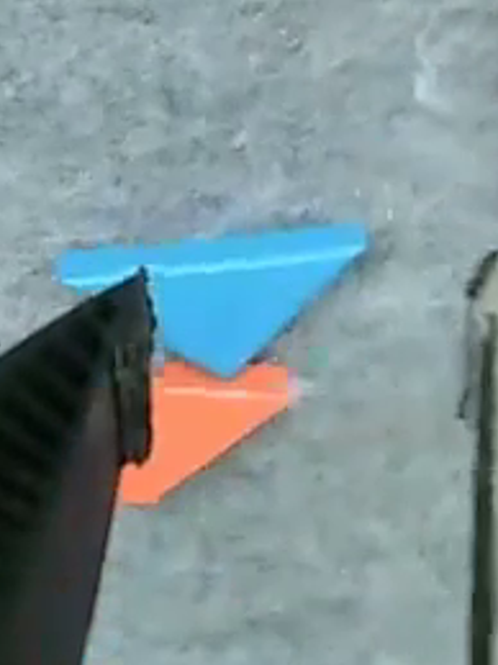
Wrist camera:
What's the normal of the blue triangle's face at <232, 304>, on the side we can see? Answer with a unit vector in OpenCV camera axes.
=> x=0.04, y=0.62, z=-0.79
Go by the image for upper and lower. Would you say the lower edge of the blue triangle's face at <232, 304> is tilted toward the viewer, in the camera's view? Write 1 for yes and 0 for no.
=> 0
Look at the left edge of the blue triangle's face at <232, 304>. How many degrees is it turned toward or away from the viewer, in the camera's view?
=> 2° toward
